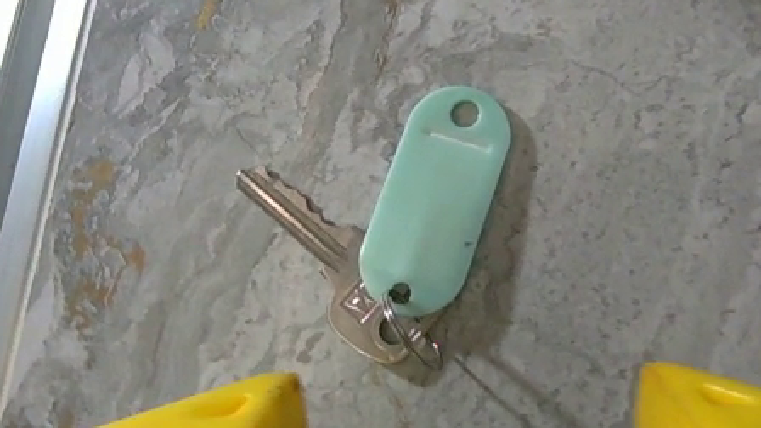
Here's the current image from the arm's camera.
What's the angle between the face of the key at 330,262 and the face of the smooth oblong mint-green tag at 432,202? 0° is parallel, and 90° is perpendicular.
6 degrees.

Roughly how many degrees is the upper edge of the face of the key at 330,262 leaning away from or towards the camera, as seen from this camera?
Away by 6 degrees.

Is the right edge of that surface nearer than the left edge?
Yes.

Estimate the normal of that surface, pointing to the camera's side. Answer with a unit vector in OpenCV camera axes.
x=-0.24, y=-0.17, z=-0.96

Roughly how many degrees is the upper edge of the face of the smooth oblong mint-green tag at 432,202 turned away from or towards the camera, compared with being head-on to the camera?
Away by 14 degrees.

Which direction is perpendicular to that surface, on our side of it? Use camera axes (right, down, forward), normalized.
x=-0.14, y=-0.22, z=-0.97

